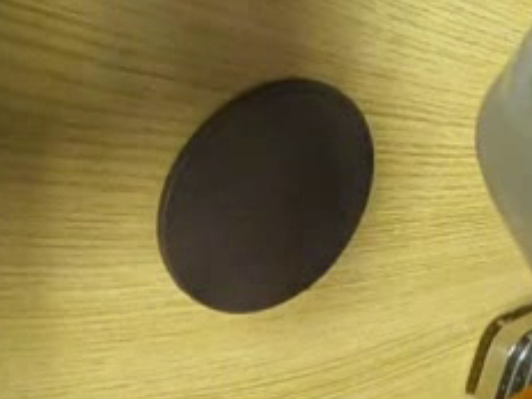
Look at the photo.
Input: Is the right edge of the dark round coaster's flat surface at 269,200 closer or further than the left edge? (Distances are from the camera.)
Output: further
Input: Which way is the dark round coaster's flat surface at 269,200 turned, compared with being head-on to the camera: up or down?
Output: down
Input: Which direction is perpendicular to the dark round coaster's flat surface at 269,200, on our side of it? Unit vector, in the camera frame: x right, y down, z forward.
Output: x=0.57, y=0.45, z=-0.69
